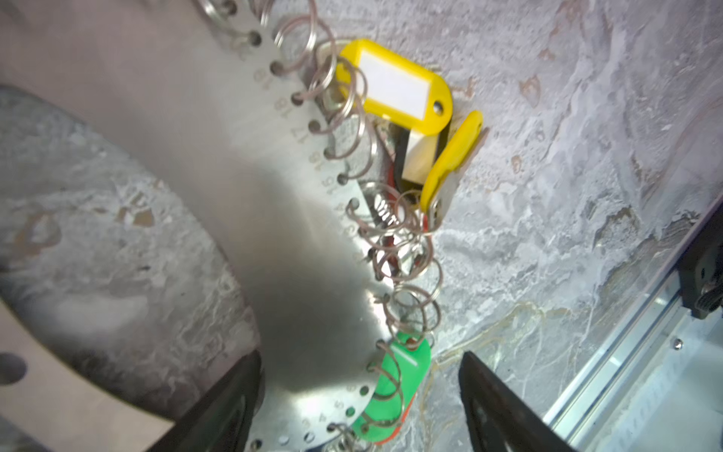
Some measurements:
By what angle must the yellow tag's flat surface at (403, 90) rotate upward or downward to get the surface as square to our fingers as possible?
turn it 19° downward
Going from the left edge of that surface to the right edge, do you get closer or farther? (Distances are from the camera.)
farther
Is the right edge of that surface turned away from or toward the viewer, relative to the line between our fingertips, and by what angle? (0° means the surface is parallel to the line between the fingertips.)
19° away from the viewer
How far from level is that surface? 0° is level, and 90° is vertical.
2°
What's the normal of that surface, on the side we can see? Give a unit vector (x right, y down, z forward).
(0.35, 0.14, -0.93)
